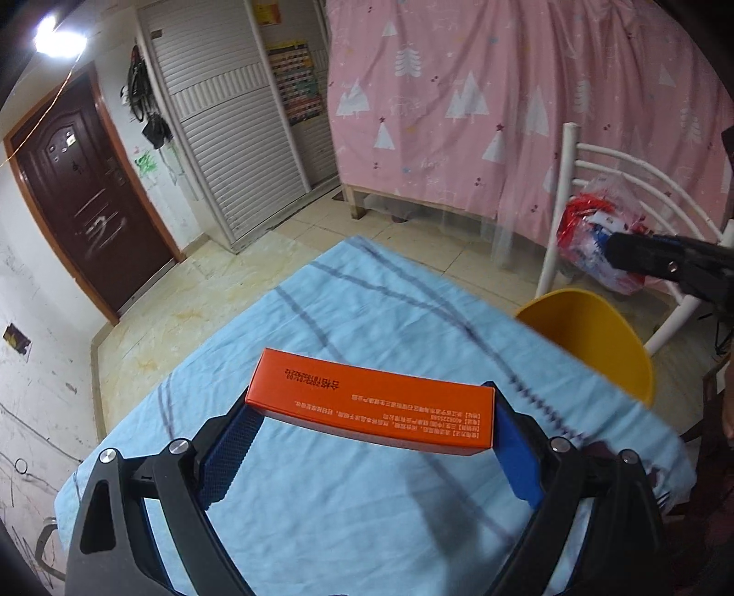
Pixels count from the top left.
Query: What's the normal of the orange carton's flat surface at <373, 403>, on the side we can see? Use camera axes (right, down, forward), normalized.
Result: [0.00, -0.58, -0.82]
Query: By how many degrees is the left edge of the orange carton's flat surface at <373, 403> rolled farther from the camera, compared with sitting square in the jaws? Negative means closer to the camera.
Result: 1
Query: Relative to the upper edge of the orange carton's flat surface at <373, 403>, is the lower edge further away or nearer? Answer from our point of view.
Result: nearer
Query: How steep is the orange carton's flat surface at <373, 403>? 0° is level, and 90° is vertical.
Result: 13°
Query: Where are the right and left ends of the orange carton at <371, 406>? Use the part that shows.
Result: <495, 423> and <250, 377>
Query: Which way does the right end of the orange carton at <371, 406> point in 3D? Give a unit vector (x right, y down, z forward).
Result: [0.98, 0.16, -0.12]
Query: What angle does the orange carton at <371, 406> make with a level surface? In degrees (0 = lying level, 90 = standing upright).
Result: 11°
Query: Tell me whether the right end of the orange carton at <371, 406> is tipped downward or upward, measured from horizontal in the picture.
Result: downward
